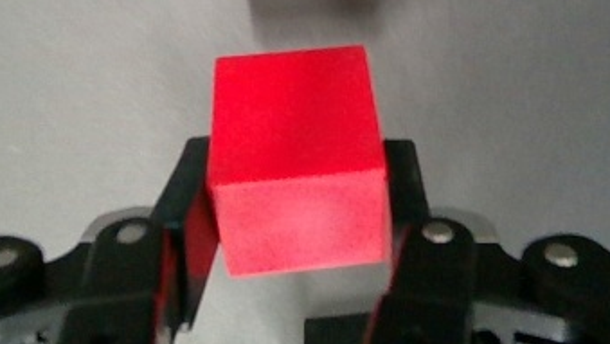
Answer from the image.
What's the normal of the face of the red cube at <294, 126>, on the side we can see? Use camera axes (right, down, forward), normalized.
[-0.06, -0.54, -0.84]
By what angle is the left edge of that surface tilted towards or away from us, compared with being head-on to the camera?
Away by 5 deg.
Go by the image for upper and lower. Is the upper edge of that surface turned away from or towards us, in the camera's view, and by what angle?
Away by 36 deg.
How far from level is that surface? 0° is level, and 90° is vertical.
82 deg.
